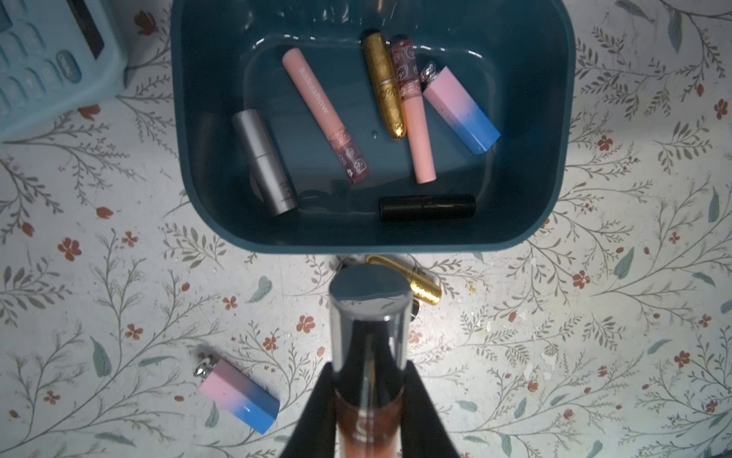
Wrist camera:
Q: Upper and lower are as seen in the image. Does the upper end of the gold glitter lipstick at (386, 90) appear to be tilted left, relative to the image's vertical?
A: yes
